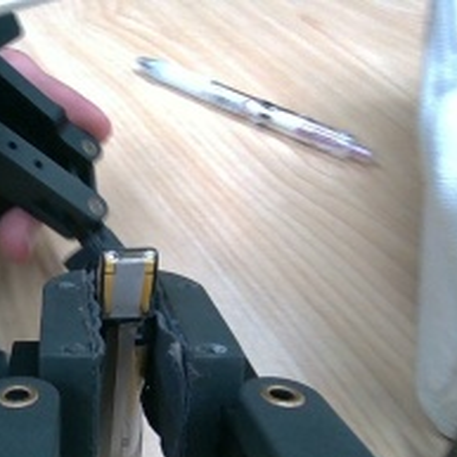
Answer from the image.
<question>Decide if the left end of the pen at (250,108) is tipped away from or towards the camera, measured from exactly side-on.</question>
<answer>away</answer>
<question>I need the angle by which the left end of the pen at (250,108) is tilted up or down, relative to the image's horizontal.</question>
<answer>22° up</answer>
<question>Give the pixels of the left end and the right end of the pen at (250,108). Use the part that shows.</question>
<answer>(137,63) and (372,156)</answer>
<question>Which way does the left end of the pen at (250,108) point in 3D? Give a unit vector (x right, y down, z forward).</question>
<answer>[-0.81, -0.47, 0.35]</answer>
